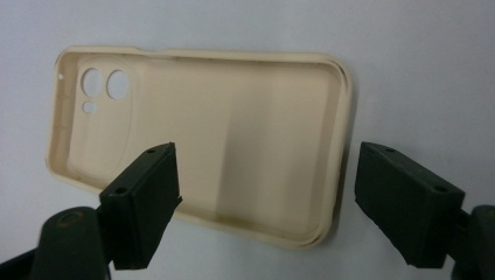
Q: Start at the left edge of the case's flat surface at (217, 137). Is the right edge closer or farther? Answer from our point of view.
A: Closer
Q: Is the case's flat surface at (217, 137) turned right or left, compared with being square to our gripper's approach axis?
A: Left
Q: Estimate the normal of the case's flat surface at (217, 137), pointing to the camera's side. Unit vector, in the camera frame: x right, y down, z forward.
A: (-0.34, 0.00, -0.94)
